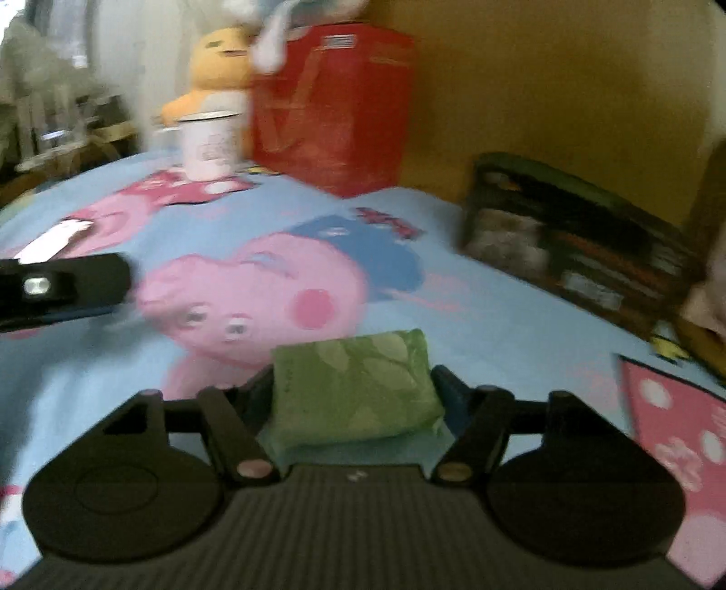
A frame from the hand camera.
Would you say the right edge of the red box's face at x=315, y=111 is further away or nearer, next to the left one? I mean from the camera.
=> Nearer
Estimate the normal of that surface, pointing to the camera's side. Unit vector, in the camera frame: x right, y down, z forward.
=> (-0.62, 0.42, -0.66)
